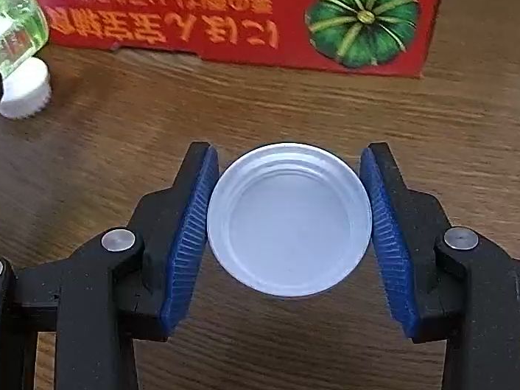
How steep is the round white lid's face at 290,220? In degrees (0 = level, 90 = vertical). 18°
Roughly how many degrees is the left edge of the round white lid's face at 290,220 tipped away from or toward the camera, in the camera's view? away from the camera by 1°
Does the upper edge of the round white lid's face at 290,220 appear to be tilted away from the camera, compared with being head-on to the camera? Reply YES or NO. YES
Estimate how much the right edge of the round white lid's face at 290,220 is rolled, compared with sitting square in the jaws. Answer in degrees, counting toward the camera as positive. 1
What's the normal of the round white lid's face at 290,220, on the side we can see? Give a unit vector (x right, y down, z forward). (-0.07, -0.29, -0.96)
